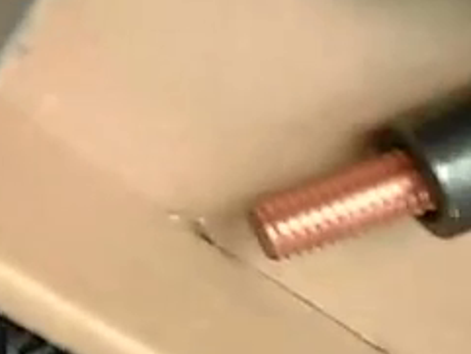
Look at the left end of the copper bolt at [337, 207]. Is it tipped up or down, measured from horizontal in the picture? Down.
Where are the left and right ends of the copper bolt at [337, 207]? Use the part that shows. [258, 239] and [420, 172]
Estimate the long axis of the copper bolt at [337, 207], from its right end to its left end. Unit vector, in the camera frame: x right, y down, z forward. (-0.90, 0.43, -0.07)
